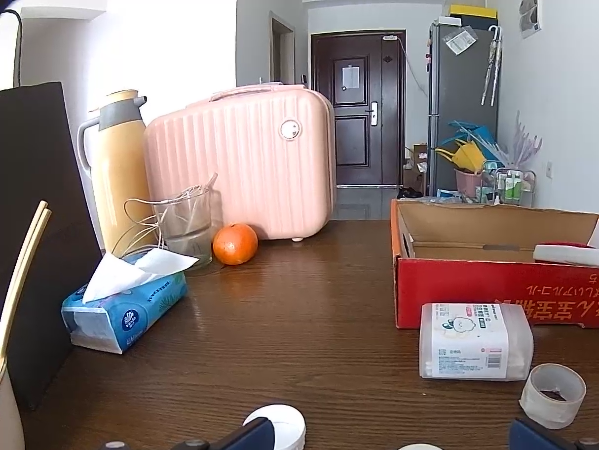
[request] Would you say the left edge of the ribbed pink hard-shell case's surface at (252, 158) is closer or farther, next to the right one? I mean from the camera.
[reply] Farther
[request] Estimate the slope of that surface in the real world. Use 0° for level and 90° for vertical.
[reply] 90 degrees
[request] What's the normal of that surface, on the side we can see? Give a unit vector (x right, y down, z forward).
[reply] [-0.19, 0.30, -0.94]
